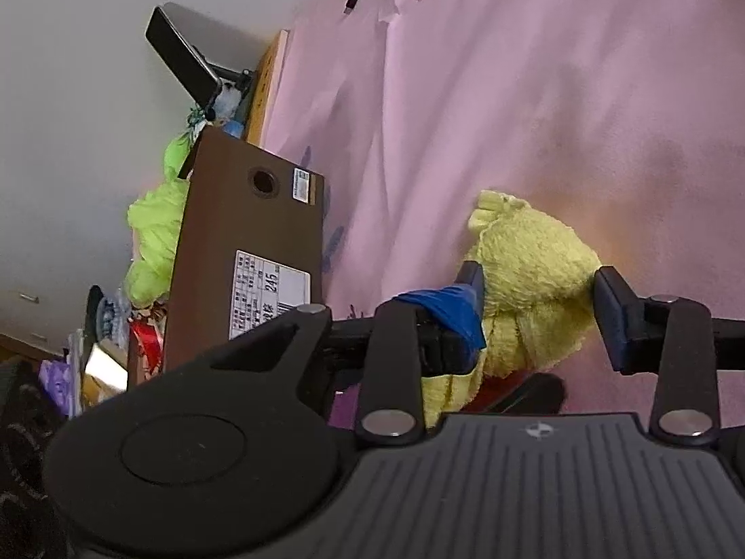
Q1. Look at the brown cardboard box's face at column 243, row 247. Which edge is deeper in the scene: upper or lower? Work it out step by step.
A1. Normal (right, down, forward): x=0.53, y=-0.38, z=-0.76
Result: upper

